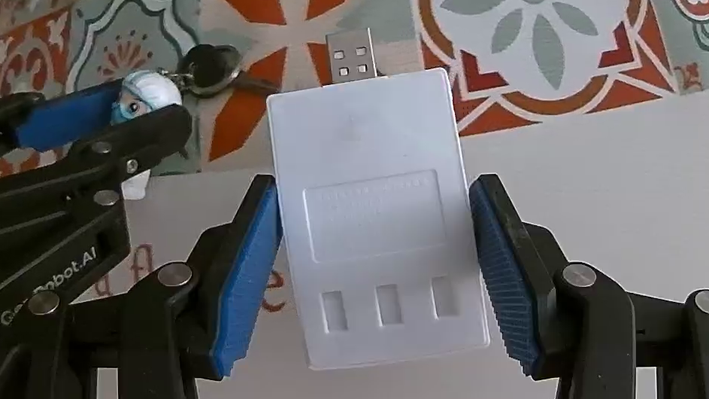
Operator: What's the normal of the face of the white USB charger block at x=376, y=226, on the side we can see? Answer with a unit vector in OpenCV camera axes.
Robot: x=-0.11, y=0.04, z=-0.99
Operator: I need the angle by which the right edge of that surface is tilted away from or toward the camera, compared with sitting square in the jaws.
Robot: toward by 4 degrees
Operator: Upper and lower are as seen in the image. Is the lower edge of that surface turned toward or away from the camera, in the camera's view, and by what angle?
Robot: away by 6 degrees
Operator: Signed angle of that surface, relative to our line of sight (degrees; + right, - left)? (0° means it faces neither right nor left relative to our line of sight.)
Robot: -4
